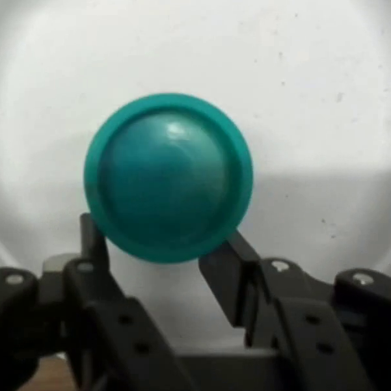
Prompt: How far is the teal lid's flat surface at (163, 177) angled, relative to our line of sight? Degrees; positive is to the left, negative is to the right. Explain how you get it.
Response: Normal (right, down, forward): (0.12, 0.15, -0.98)
Result: -3

